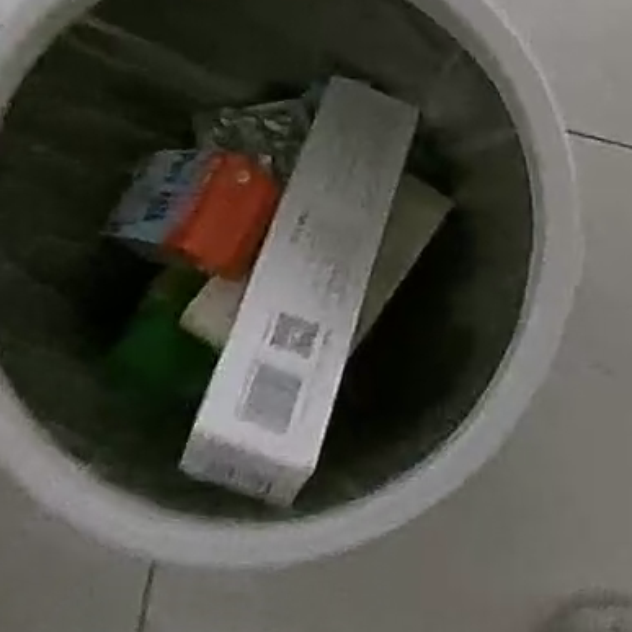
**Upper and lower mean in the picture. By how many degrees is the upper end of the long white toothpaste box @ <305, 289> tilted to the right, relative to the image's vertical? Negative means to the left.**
18

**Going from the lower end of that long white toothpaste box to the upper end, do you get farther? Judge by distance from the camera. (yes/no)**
Yes

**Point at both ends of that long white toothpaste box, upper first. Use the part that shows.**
<374, 87> and <239, 493>

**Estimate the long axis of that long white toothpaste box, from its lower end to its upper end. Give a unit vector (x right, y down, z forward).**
(0.25, -0.80, 0.54)

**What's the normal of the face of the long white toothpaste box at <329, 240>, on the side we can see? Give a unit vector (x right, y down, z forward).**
(0.19, -0.53, -0.83)

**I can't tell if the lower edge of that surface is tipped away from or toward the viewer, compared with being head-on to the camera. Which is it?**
Toward

